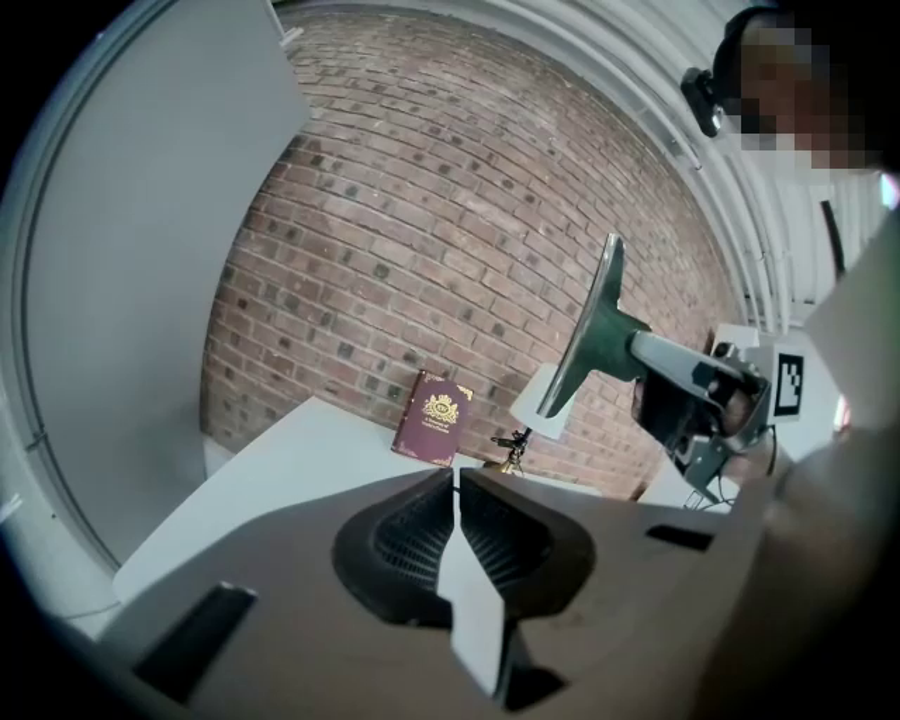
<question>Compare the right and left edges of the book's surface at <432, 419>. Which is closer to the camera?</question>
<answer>left</answer>
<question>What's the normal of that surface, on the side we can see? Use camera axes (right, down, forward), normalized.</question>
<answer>x=0.35, y=-0.20, z=-0.92</answer>
